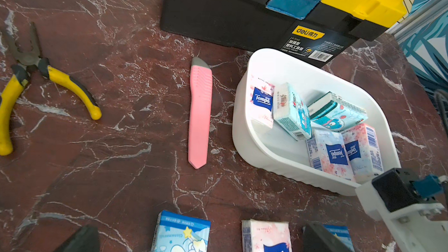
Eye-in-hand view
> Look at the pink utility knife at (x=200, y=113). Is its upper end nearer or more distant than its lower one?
More distant.
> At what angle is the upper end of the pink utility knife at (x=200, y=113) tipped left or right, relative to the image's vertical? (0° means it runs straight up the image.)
3° right.
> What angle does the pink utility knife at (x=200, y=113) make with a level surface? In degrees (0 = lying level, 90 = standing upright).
4°.
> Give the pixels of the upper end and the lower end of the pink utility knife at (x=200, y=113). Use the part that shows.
(x=203, y=57) and (x=197, y=168)
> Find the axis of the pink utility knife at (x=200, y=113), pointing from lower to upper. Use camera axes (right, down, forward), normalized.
x=0.01, y=-0.93, z=0.37
